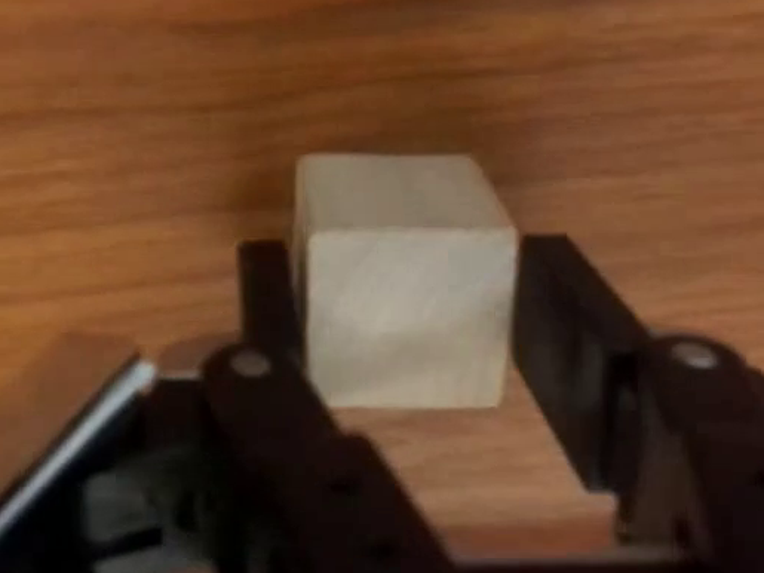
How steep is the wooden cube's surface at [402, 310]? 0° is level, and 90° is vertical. 5°
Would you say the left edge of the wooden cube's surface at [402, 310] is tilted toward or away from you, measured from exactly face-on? toward
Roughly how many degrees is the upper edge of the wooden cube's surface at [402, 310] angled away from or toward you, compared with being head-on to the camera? toward by 23°
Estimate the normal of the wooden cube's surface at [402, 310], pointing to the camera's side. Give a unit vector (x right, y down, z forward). (0.15, 0.36, -0.92)
